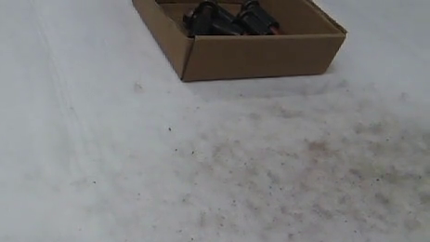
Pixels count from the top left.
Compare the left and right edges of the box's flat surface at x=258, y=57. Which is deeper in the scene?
the right edge
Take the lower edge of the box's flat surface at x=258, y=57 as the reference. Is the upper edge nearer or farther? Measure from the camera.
nearer
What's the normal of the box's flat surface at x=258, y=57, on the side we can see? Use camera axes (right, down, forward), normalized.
[0.41, 0.65, -0.64]
